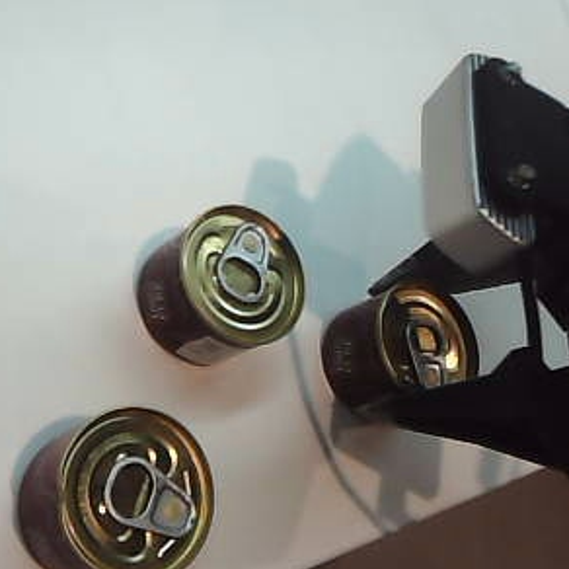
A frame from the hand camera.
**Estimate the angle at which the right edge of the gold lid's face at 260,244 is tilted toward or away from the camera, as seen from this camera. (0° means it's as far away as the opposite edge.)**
38° away from the camera.

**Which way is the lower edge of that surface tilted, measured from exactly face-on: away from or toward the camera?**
Toward the camera.

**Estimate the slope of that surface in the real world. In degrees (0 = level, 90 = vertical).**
2°.

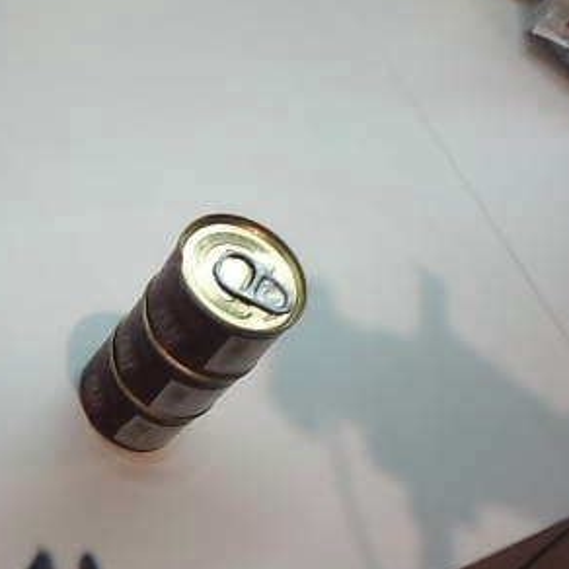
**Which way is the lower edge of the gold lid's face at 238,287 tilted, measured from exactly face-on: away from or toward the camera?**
Toward the camera.

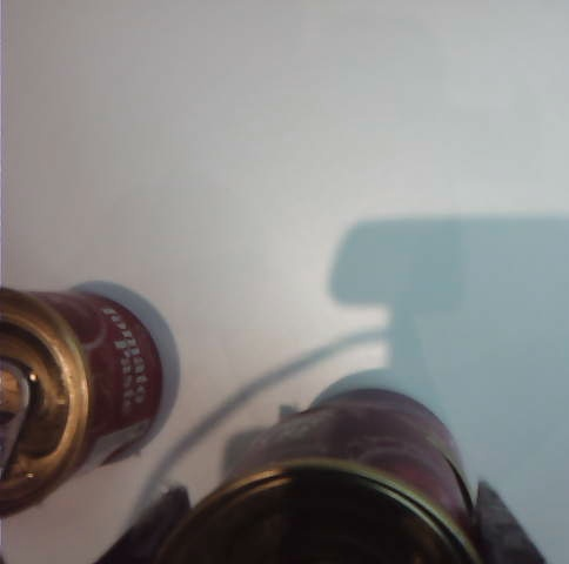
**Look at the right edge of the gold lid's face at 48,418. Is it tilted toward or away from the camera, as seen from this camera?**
Toward the camera.

